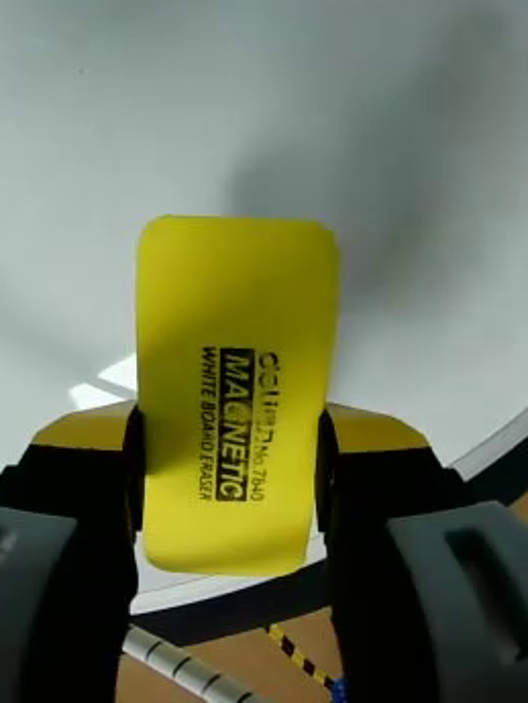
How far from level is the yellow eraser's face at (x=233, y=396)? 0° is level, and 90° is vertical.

1°

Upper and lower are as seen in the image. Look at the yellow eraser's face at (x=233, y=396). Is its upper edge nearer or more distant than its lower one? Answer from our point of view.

Nearer

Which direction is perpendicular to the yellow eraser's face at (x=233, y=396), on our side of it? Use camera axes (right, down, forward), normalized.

(0.03, 0.24, -0.97)

